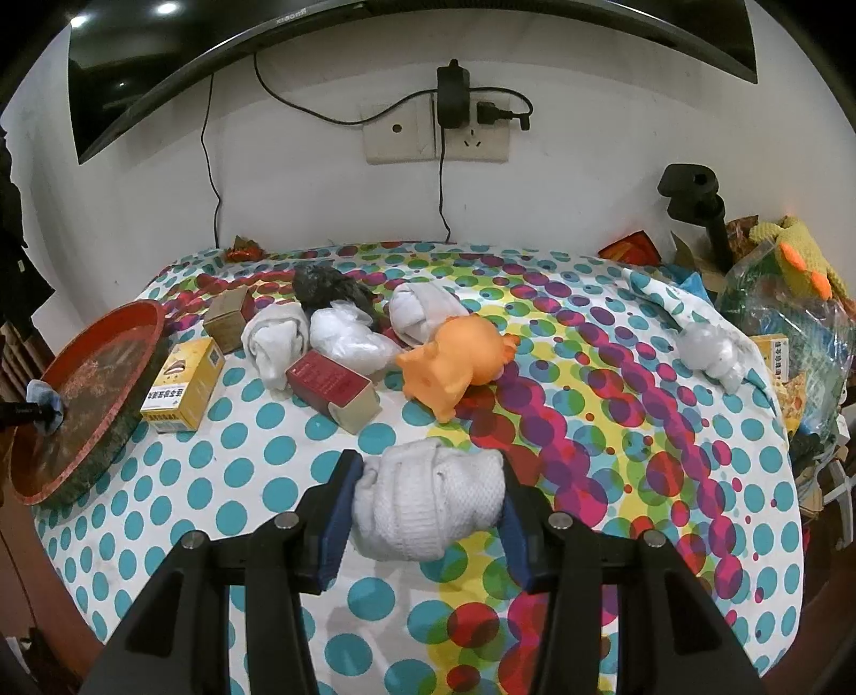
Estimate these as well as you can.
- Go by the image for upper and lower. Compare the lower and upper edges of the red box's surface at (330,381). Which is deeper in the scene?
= upper
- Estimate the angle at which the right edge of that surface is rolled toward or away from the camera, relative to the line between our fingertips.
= 5 degrees toward
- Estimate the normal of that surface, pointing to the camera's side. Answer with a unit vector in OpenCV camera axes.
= (-0.07, -0.72, -0.69)
